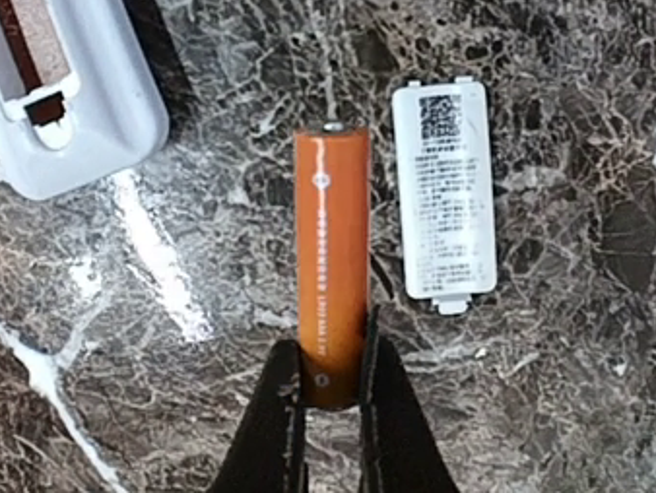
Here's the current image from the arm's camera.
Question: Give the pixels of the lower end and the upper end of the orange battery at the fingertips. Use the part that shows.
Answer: [330, 408] and [334, 123]

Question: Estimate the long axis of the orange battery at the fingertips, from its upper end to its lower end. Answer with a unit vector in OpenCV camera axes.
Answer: (-0.01, 0.95, 0.32)

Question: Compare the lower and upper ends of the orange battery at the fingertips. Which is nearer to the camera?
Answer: upper

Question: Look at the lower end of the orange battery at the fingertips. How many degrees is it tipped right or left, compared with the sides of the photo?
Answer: left by 1°

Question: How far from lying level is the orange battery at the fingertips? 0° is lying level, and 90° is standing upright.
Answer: 3°

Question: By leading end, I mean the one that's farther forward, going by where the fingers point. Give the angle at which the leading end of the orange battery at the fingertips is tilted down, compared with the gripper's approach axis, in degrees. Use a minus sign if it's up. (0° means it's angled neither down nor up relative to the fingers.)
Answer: -64

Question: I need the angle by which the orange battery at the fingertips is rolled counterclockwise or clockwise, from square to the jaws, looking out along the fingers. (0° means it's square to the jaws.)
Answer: clockwise by 1°

